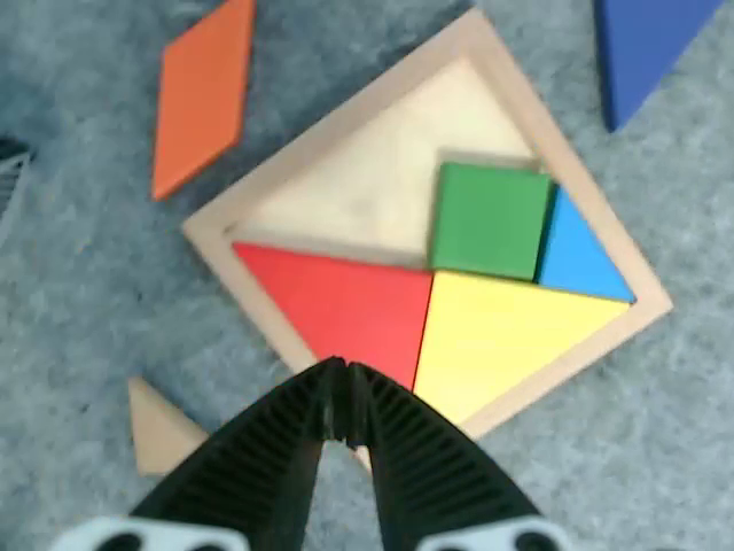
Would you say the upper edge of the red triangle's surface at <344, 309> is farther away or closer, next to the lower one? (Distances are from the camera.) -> Closer.
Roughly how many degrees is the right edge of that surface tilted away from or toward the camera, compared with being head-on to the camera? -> 3 deg toward the camera.
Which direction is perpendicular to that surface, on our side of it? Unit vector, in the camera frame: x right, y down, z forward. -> [0.00, 0.12, -0.99]
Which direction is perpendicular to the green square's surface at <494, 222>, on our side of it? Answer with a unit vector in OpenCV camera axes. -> [-0.02, 0.10, -1.00]
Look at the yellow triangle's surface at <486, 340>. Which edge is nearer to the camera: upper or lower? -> The upper edge.
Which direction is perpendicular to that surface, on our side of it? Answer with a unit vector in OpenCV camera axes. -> [-0.01, 0.12, -0.99]
